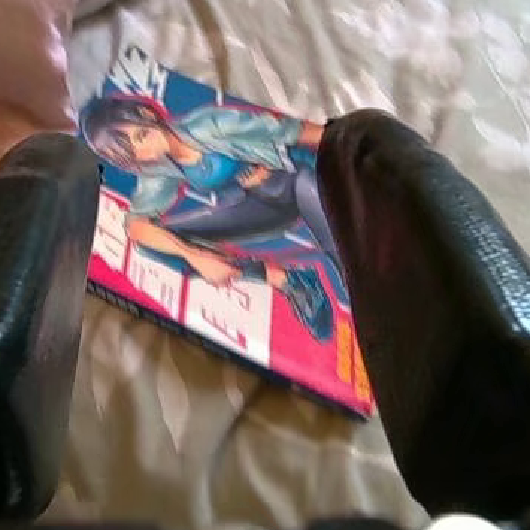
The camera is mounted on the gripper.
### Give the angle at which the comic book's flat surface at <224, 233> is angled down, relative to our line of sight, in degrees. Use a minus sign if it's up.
-32

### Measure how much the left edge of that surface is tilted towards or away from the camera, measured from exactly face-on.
towards the camera by 6°

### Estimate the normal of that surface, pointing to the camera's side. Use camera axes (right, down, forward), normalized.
[0.14, -0.48, -0.87]

